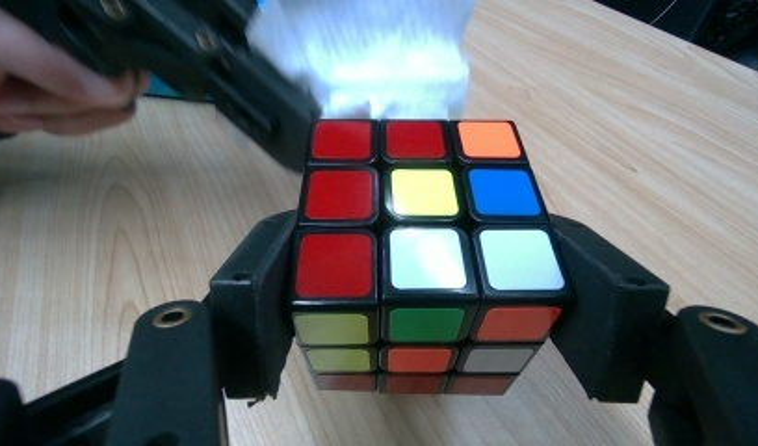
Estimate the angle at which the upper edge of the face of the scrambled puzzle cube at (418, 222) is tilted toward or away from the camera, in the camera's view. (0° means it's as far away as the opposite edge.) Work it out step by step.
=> Normal (right, down, forward): [0.00, -0.63, -0.78]
Result: 39 degrees away
